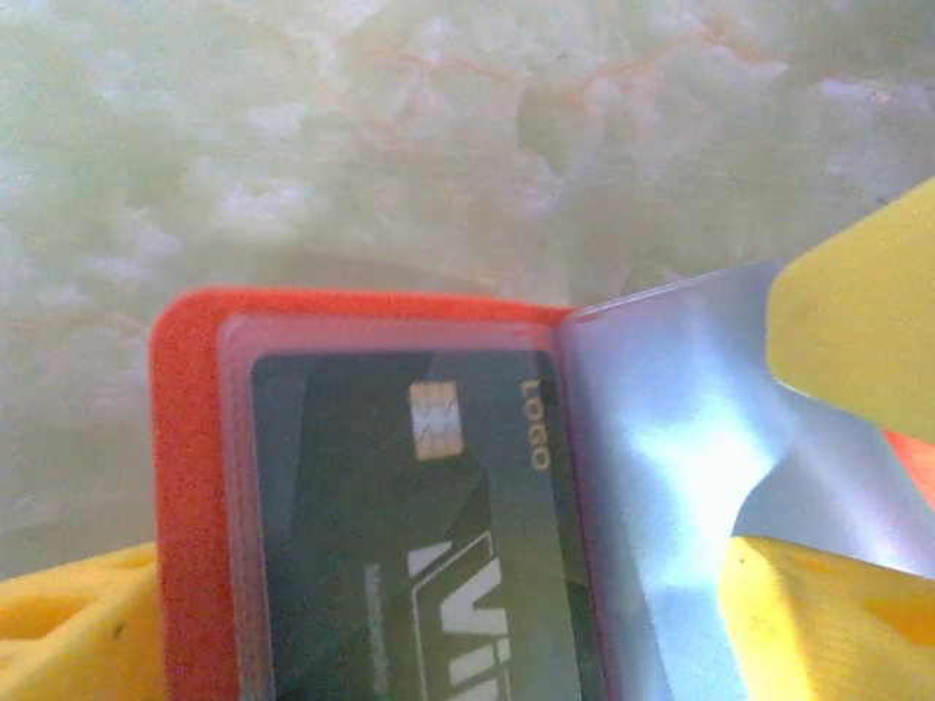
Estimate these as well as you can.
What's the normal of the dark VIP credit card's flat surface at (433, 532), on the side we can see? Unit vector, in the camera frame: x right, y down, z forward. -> (0.52, -0.18, -0.84)
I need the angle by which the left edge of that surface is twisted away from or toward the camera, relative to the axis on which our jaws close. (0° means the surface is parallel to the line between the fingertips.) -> 32 deg toward the camera
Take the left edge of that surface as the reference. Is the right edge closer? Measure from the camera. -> Nope
